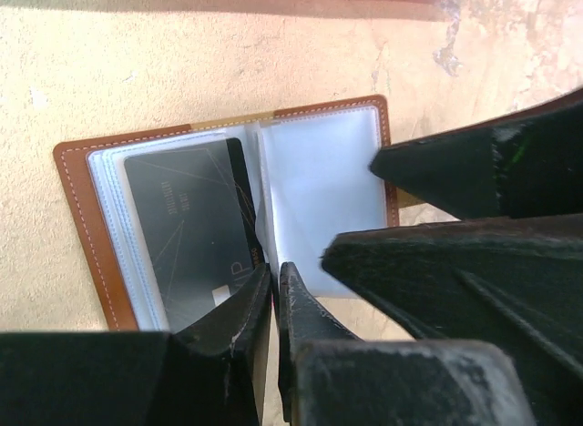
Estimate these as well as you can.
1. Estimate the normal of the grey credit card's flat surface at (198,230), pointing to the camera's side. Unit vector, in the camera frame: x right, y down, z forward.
x=0.49, y=0.10, z=-0.87
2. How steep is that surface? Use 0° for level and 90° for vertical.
3 deg
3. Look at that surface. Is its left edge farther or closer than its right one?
Closer
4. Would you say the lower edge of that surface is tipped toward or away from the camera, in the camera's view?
Away
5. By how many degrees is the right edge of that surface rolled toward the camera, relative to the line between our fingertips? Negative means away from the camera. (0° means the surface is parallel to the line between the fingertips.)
-29
